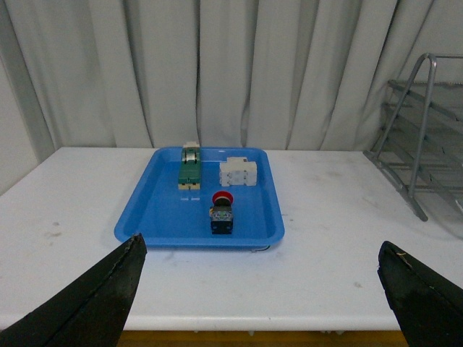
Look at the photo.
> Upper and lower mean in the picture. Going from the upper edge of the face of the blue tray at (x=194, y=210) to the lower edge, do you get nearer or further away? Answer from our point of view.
Nearer.
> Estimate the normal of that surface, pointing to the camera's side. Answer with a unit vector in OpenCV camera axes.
(0.00, -0.86, -0.51)
